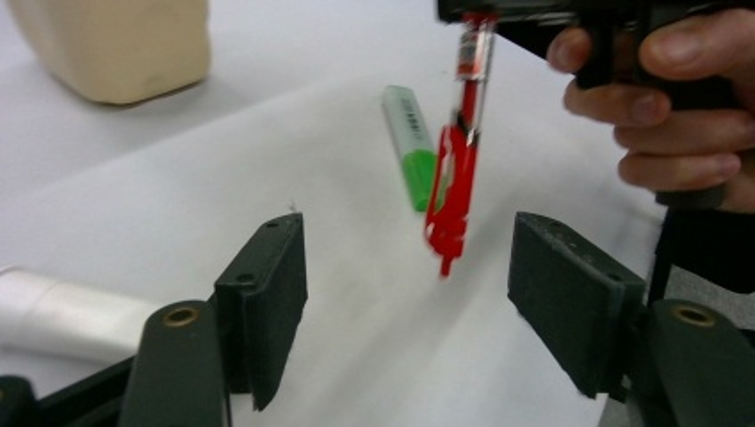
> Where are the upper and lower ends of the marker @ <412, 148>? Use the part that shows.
<395, 84> and <429, 209>
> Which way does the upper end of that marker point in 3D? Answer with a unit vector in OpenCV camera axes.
x=-0.12, y=-0.77, z=0.63
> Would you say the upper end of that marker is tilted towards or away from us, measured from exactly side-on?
away from us
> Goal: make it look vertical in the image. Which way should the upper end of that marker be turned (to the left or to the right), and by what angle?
turn it 15 degrees to the right
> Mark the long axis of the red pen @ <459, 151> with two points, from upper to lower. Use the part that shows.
<482, 12> and <439, 275>
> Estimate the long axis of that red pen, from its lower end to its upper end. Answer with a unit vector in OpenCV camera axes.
x=0.13, y=-0.98, z=-0.18
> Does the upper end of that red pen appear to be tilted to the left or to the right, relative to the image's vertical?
to the right
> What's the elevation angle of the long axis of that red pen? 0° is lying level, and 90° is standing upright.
52 degrees
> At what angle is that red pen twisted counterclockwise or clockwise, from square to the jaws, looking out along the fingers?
7 degrees clockwise
